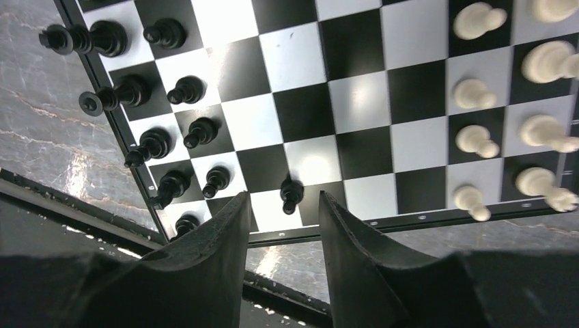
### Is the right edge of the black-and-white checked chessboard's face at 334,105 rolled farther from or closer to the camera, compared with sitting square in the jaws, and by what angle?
closer to the camera by 6°

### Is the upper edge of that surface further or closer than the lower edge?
closer

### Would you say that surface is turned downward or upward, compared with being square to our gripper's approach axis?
upward

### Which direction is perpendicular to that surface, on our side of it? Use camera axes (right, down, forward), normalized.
[-0.09, 0.41, -0.91]

